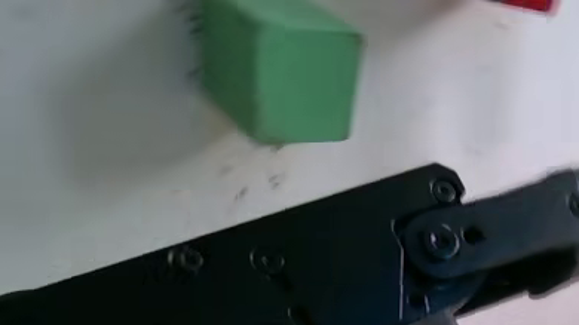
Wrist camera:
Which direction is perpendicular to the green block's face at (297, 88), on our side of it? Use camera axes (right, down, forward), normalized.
x=0.44, y=0.43, z=-0.79

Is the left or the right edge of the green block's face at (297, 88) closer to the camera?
The left edge

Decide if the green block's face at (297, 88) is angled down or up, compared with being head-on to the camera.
Down

